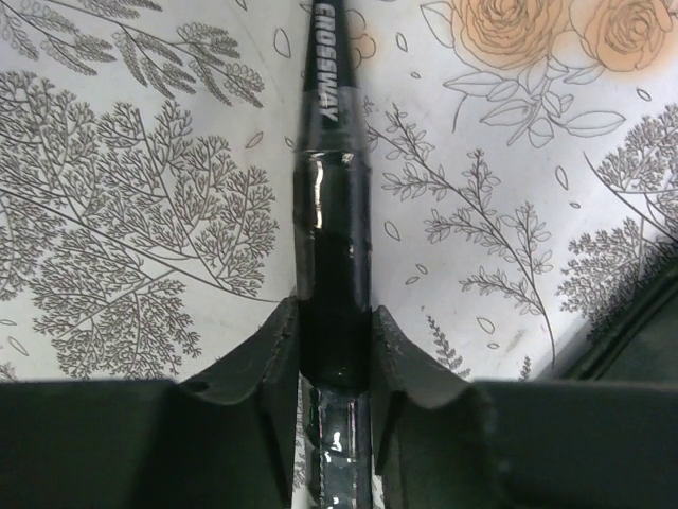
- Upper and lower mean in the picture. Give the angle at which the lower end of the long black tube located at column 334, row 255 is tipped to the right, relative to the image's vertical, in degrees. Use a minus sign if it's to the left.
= 1
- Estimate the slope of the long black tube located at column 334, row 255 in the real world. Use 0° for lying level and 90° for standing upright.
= 3 deg
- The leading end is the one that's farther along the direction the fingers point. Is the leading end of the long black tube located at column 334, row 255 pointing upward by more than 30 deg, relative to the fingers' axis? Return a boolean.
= true
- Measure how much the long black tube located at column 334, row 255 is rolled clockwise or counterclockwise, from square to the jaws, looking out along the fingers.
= CCW by 2 deg
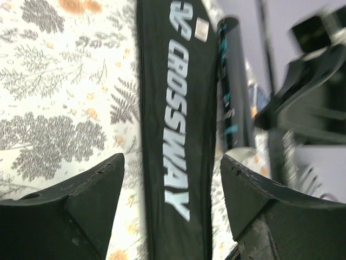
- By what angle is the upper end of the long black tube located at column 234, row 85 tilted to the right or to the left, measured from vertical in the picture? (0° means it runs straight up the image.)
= left by 7 deg
